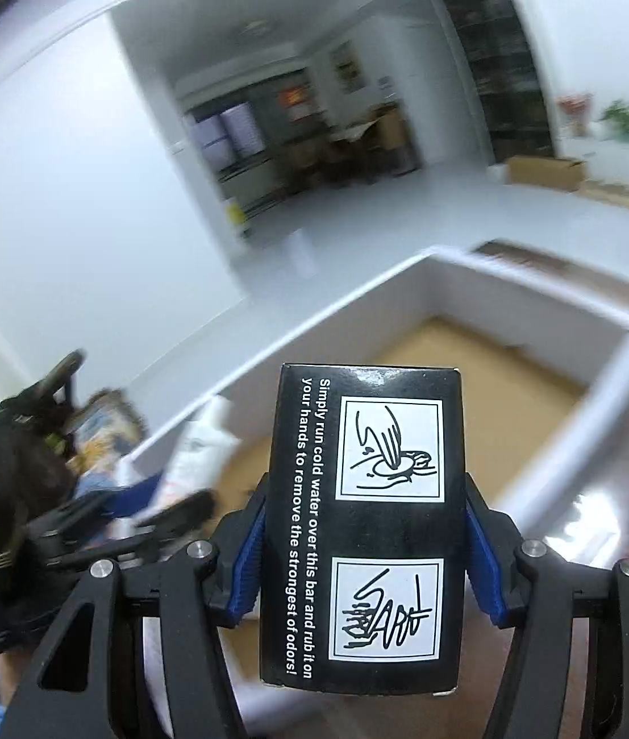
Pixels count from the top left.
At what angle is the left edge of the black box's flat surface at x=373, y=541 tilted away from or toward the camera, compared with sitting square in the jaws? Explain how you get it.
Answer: Normal (right, down, forward): [-0.14, -0.48, -0.86]
Line between the fingertips: [0.99, 0.00, -0.13]
Result: Away from the camera by 1 deg.
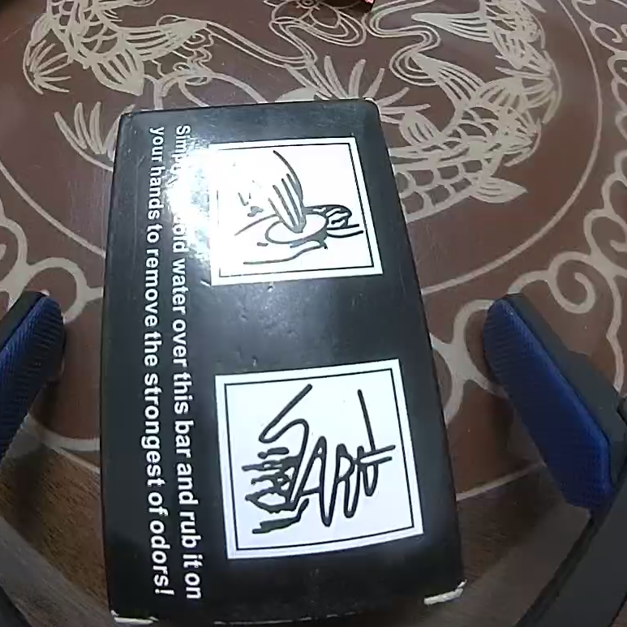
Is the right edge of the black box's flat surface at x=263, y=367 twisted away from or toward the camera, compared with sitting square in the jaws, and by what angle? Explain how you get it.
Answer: Normal (right, down, forward): [0.11, -0.25, -0.96]
Line between the fingertips: [1.00, -0.01, 0.09]
Result: Away from the camera by 1 deg.
